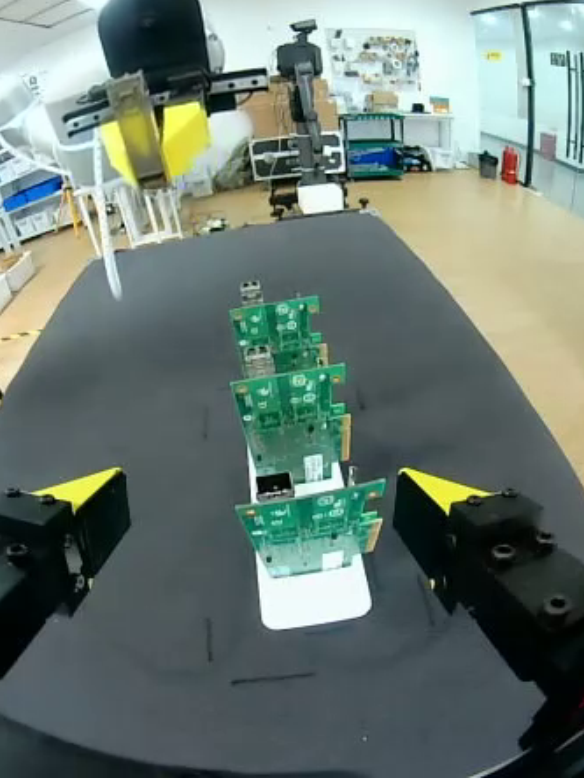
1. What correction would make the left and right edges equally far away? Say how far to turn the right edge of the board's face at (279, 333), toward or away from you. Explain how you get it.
Normal (right, down, forward): [0.12, 0.70, -0.71]
Result: Turn it toward me by 7 degrees.
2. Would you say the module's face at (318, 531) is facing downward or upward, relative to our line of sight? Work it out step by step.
Normal (right, down, forward): [0.12, 0.70, -0.70]
Result: Downward.
